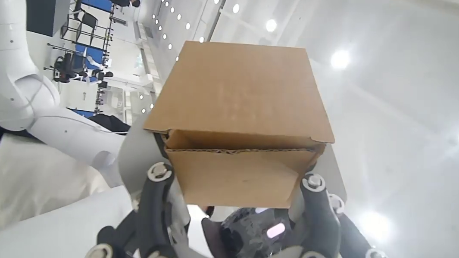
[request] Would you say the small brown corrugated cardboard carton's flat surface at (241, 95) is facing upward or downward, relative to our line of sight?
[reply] Upward
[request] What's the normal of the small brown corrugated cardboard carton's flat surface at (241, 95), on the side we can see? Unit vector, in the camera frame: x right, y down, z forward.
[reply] (0.01, -0.63, -0.78)
